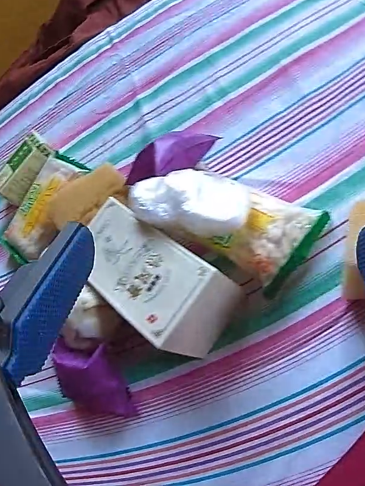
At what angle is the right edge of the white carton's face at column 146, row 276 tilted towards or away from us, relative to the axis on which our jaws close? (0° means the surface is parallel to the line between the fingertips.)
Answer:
towards us by 23°
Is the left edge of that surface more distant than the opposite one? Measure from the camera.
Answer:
yep
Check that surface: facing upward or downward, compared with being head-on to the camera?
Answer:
upward
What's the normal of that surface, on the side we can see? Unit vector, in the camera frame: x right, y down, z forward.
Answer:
(-0.47, -0.34, -0.82)
